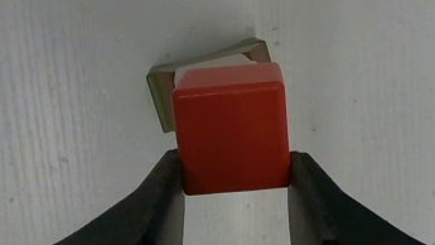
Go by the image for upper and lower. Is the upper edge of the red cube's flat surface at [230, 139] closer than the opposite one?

yes

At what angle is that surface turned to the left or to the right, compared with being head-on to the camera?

3 degrees left

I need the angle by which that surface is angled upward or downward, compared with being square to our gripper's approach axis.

39 degrees up

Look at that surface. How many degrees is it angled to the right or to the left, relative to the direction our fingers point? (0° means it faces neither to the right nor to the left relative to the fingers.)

1 degree left

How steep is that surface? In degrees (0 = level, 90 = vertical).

8 degrees

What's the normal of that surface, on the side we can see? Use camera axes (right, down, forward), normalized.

(-0.07, 0.26, -0.96)

